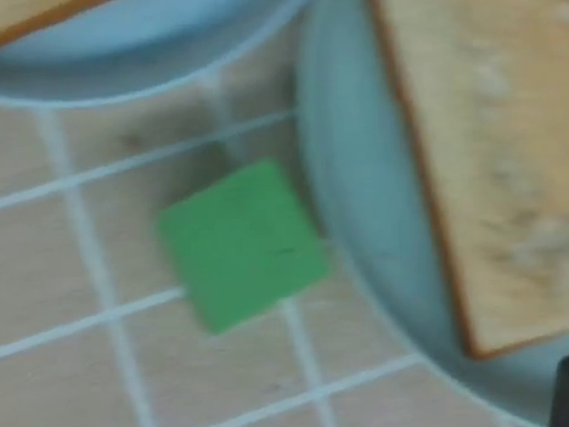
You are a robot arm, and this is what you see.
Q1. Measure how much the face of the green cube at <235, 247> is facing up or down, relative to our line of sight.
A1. 4° up

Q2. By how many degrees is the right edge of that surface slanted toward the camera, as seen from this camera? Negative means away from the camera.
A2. -6

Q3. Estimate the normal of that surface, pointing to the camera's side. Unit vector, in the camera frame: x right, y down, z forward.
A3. (0.14, -0.10, -0.98)

